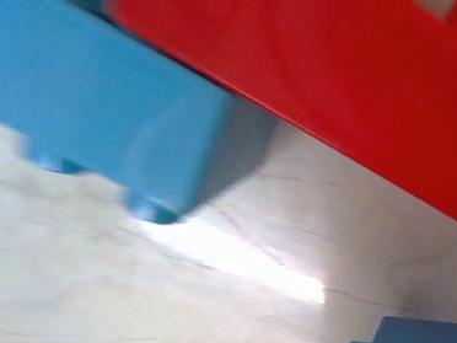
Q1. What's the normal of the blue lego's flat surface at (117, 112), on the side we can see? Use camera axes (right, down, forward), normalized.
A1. x=-0.39, y=0.24, z=-0.89

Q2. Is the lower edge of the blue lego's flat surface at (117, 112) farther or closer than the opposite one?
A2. farther

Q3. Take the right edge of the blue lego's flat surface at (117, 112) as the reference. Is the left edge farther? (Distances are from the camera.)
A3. yes

